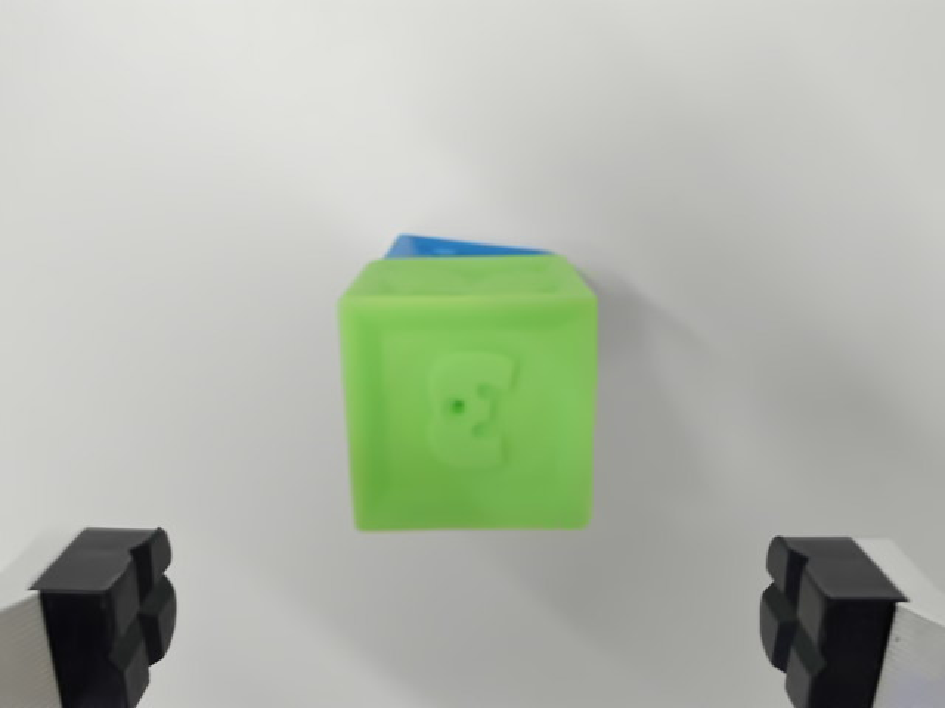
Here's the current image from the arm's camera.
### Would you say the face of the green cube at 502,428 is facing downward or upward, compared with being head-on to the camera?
downward

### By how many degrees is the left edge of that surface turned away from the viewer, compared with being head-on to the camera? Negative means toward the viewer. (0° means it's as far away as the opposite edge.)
-7

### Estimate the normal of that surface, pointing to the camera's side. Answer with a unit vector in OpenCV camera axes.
(0.08, 0.27, -0.96)

